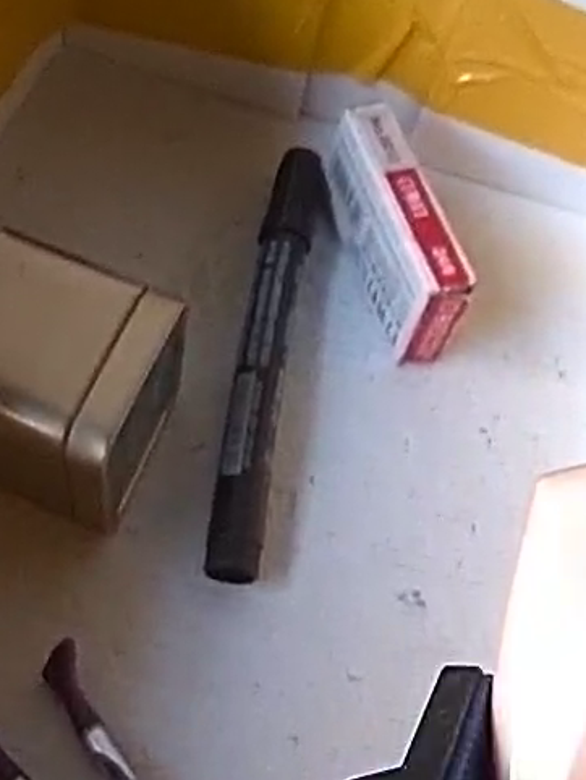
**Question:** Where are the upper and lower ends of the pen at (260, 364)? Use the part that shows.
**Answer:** (304, 148) and (229, 582)

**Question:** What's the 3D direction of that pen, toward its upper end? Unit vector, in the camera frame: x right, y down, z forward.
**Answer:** (0.13, -0.86, 0.49)

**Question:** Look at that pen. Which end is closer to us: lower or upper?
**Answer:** lower

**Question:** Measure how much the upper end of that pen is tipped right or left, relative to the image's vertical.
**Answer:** right by 10 degrees

